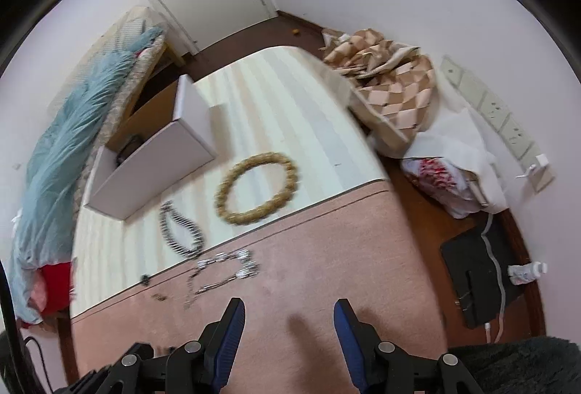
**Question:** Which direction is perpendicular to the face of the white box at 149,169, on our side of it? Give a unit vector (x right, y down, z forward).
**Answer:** x=0.29, y=0.81, z=-0.51

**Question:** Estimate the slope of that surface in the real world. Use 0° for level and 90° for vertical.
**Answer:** 89 degrees

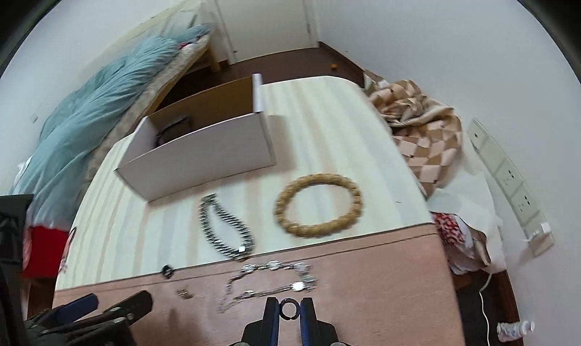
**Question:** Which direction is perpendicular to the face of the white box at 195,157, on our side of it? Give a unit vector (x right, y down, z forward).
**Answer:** x=0.13, y=0.71, z=-0.70

